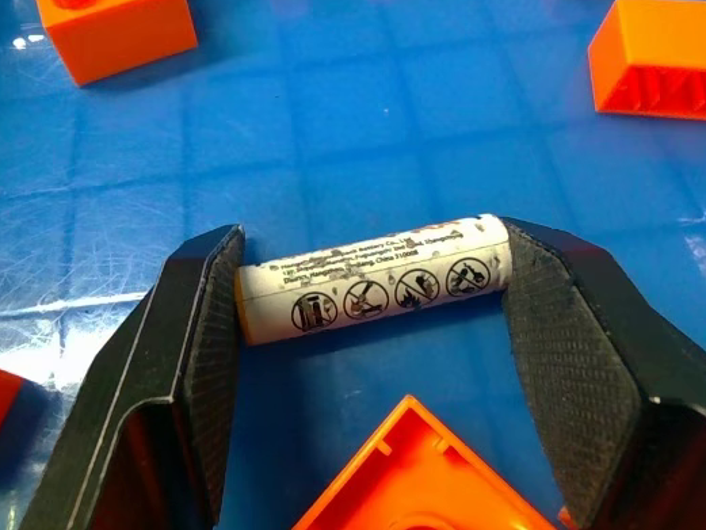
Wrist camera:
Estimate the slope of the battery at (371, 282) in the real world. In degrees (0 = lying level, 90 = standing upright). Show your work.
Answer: Ends: right (511, 247); left (239, 314)
Axis, left to right (right, down, forward): x=0.95, y=-0.24, z=0.18
Up: x=0.08, y=-0.36, z=-0.93
Result: 0°
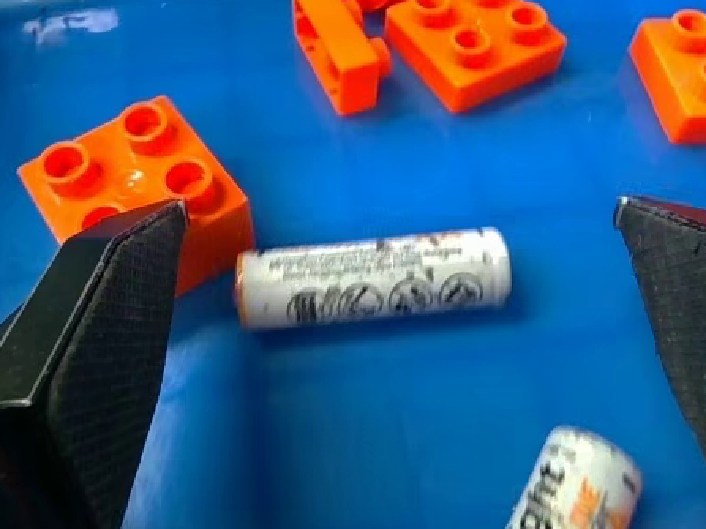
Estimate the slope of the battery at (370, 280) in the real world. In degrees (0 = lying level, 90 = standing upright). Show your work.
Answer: Ends: left (236, 297); right (509, 261)
Axis, right to left (right, down, forward): x=-0.99, y=0.13, z=-0.10
Up: x=0.04, y=-0.48, z=-0.88
Result: 1°
